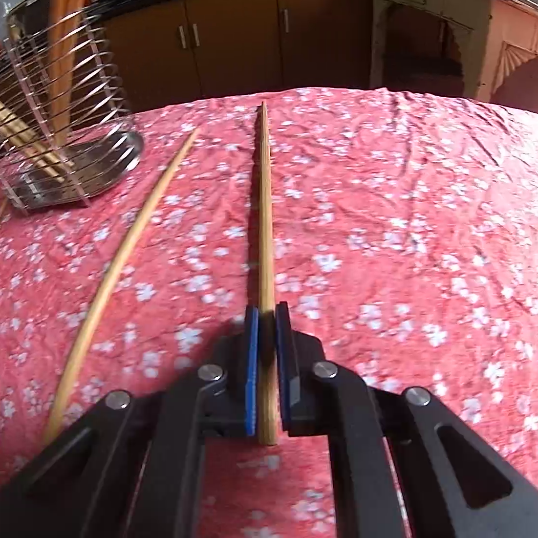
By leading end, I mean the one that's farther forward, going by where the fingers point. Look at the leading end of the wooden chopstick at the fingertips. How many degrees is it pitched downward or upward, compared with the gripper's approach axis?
Up by 35 deg
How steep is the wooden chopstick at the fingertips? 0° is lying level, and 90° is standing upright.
0 deg
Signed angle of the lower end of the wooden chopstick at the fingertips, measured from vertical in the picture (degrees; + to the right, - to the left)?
1
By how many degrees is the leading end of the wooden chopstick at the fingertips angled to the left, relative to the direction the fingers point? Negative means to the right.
1
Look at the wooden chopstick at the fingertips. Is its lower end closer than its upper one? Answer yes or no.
Yes
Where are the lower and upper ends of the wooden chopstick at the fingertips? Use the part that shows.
(268,444) and (264,101)
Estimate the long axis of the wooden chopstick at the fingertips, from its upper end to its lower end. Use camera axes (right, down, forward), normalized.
(0.01, 0.82, -0.57)
